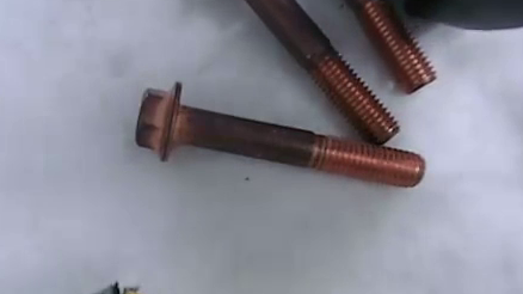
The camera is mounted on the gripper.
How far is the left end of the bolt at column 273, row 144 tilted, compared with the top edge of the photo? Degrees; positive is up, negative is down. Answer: 11
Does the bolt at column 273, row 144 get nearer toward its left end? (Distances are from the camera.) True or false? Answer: True
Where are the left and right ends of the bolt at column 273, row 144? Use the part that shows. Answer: column 138, row 116 and column 424, row 174
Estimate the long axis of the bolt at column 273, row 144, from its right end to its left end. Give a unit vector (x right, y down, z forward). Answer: x=-0.97, y=-0.21, z=-0.14
